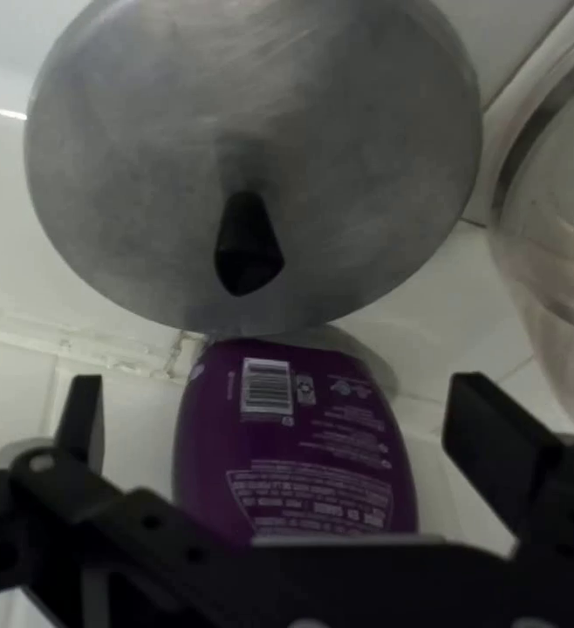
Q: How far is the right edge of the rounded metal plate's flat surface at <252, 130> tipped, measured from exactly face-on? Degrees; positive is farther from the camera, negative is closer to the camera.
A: 2
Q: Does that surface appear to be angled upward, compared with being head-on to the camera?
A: no
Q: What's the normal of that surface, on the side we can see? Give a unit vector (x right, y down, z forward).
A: [0.05, 0.74, -0.67]
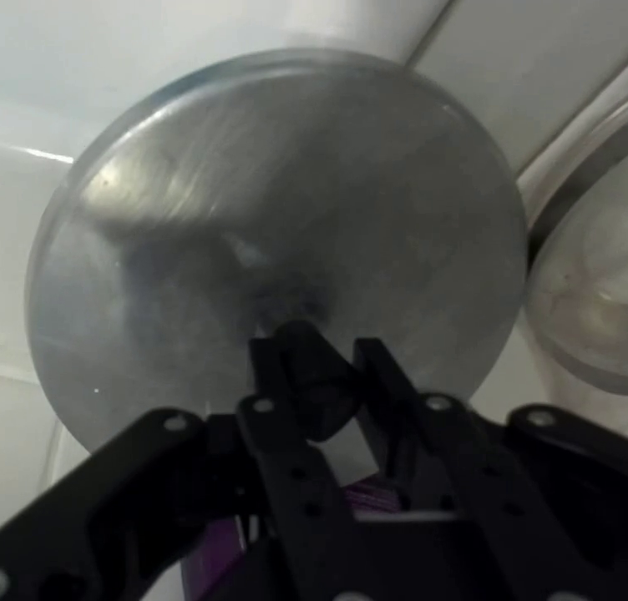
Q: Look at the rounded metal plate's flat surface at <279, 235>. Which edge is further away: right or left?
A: right
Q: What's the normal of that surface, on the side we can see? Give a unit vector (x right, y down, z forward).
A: [0.20, 0.46, -0.87]
